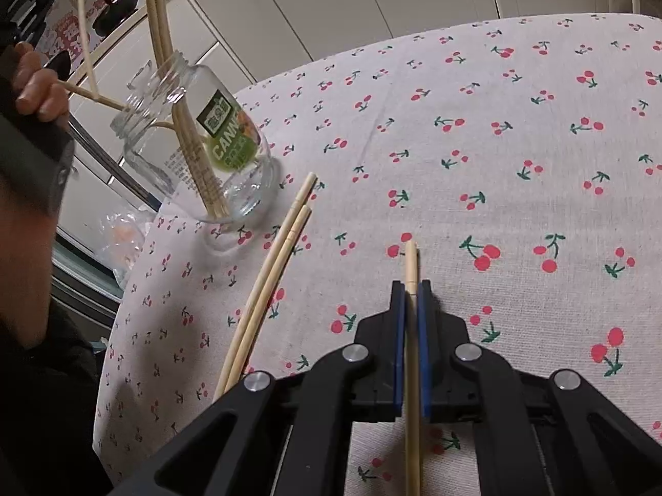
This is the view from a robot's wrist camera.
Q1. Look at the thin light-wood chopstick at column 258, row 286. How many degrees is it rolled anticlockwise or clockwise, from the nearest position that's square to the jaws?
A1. 23 degrees clockwise

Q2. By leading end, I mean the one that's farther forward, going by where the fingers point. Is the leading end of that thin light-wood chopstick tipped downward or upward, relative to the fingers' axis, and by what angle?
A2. 48 degrees upward

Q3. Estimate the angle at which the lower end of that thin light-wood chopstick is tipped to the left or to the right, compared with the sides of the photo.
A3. 23 degrees to the left

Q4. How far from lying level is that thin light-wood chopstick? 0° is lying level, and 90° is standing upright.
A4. 1 degree

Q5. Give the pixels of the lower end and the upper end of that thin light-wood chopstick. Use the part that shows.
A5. column 215, row 402 and column 313, row 173

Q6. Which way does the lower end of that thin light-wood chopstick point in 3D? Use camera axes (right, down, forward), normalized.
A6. (-0.39, 0.88, -0.25)

